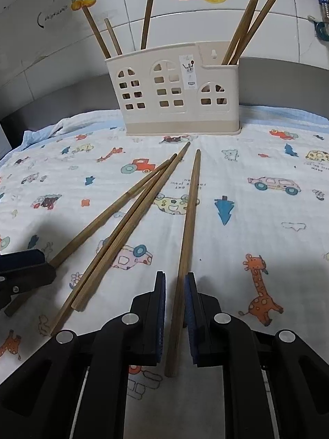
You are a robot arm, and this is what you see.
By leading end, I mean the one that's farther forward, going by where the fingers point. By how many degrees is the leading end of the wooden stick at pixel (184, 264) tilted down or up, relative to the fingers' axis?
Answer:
up by 35 degrees
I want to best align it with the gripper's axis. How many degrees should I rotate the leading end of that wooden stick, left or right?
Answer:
turn it left by 10 degrees
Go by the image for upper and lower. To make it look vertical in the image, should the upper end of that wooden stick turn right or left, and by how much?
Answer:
turn it left by 8 degrees
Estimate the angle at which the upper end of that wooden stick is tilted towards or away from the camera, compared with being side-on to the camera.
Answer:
away by 42 degrees
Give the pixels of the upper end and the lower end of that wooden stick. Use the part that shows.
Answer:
(197, 149) and (167, 376)
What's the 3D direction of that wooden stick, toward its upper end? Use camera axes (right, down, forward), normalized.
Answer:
(0.17, -0.73, 0.66)
